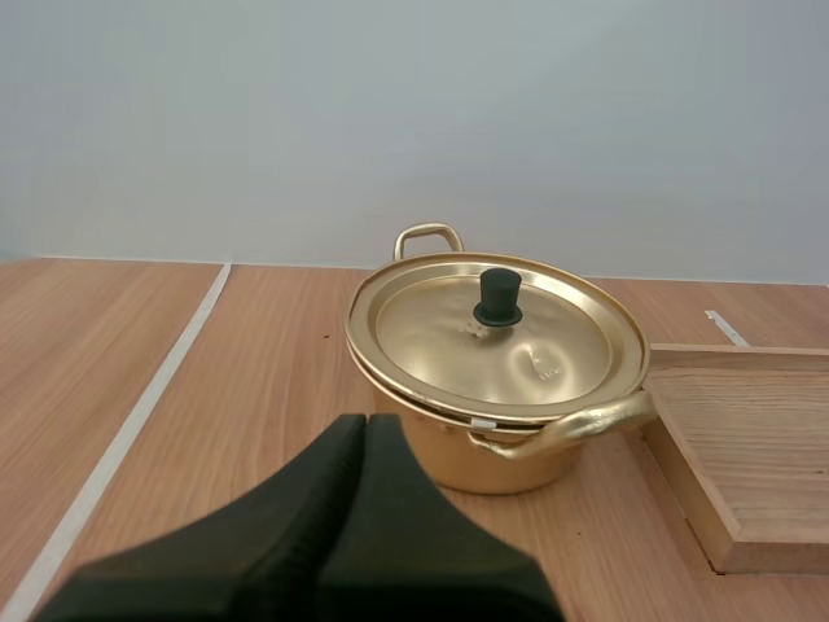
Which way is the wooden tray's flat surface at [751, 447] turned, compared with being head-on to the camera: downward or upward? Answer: Up.
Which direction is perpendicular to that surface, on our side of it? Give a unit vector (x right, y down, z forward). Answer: x=0.04, y=-0.85, z=-0.52
